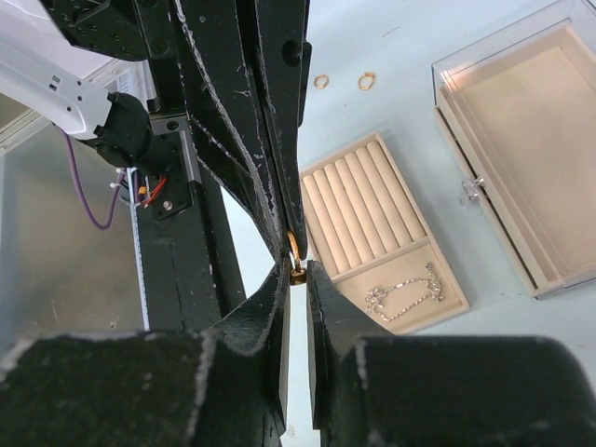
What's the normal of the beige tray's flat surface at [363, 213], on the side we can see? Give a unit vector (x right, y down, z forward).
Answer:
[-0.38, -0.28, -0.88]
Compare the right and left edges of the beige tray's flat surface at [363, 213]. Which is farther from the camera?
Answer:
The left edge.
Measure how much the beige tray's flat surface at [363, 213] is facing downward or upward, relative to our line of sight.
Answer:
Upward by 18 deg.
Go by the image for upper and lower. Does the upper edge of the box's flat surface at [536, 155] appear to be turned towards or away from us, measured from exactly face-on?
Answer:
Away from us.
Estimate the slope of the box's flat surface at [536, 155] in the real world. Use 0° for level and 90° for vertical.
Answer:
1 deg.
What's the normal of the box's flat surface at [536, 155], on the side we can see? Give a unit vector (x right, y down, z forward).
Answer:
[-0.38, -0.28, -0.88]
